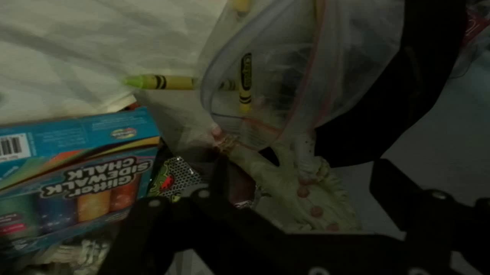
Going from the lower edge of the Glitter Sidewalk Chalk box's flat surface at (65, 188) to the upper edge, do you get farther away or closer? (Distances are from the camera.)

Closer

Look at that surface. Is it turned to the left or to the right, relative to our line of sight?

Right

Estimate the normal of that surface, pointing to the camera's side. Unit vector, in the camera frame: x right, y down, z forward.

x=0.52, y=0.72, z=-0.45

